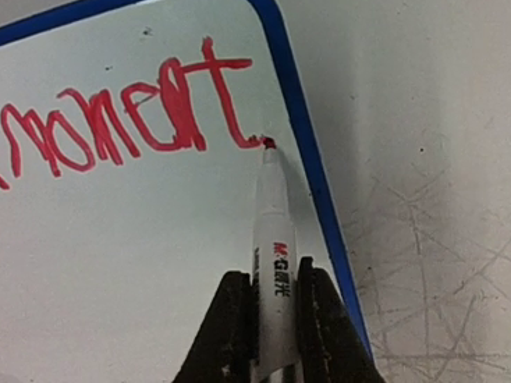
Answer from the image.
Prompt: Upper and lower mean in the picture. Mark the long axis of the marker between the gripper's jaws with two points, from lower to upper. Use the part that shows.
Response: (279, 382) and (271, 138)

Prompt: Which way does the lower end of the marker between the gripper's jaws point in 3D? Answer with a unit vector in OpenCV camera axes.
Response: (-0.02, 0.53, -0.85)

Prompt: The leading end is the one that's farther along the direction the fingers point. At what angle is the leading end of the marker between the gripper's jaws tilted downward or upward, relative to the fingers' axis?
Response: 11° downward

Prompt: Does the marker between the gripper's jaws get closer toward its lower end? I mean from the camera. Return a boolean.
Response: True

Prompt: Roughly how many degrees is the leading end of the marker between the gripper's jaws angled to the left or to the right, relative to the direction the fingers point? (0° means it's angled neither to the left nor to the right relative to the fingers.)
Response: 1° to the left

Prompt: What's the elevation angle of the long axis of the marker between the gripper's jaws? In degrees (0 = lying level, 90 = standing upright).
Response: 34°

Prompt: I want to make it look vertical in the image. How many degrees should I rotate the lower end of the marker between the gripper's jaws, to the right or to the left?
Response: Turn it 2° to the left

